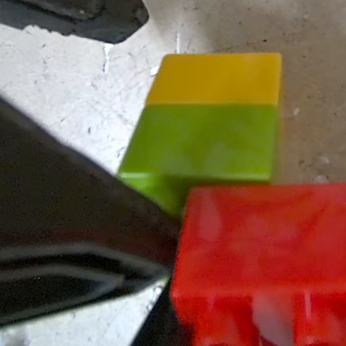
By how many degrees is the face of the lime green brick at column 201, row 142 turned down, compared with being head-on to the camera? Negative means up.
-39
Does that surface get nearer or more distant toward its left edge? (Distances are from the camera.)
More distant
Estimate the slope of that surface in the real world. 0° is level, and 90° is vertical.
40 degrees
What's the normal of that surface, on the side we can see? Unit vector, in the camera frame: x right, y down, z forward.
[-0.16, -0.58, -0.80]
